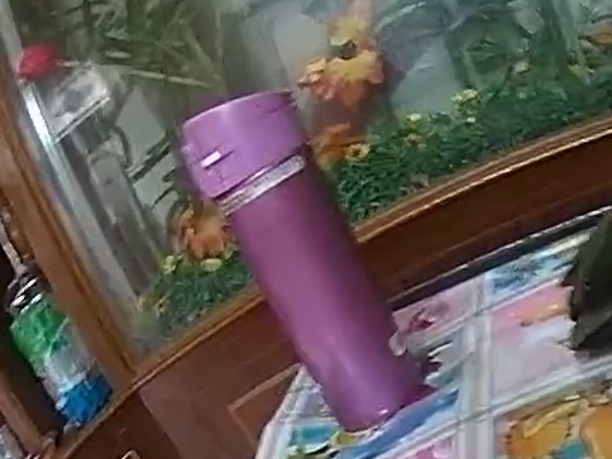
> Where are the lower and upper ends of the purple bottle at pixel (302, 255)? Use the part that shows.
(388, 417) and (229, 93)
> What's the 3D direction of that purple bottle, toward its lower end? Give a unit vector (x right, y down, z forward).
(0.47, 0.87, 0.12)
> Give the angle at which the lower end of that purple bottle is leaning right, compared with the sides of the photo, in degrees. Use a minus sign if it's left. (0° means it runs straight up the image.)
26
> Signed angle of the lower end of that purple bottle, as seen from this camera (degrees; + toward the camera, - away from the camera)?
-9
